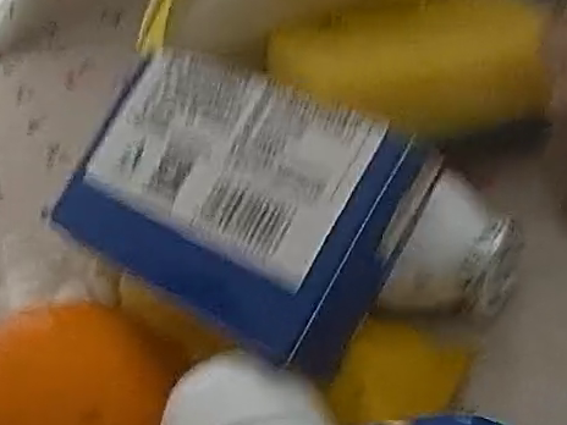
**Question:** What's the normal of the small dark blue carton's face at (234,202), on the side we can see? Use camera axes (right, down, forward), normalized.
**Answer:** [-0.45, -0.39, -0.81]

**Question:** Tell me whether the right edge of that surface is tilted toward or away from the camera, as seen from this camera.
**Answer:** Toward the camera

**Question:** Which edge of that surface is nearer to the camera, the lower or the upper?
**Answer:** The lower edge

